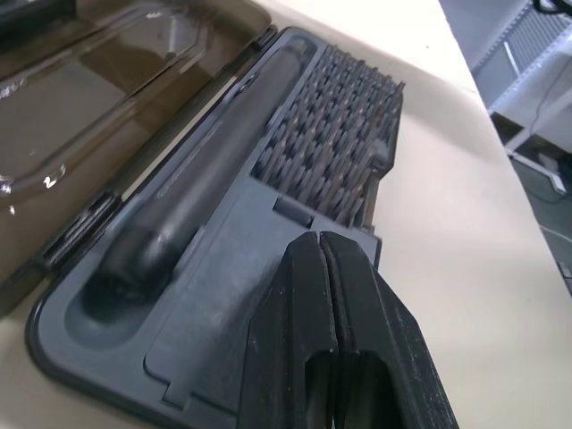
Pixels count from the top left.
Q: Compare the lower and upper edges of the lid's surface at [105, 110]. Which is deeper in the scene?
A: the upper edge
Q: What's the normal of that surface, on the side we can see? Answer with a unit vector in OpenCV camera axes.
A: (0.38, -0.56, -0.74)
